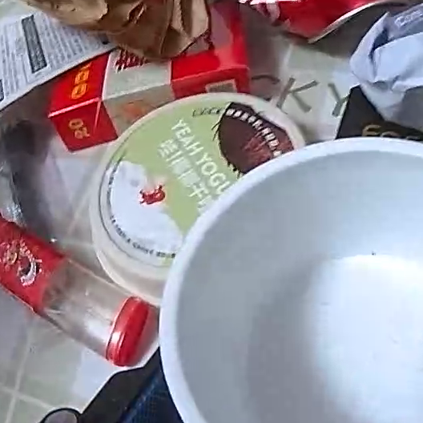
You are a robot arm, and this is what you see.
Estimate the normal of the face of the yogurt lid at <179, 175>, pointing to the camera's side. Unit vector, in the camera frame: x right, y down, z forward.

[-0.26, -0.56, -0.79]

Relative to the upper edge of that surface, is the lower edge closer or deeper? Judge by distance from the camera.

closer

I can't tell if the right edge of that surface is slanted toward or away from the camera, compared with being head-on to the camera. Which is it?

toward the camera

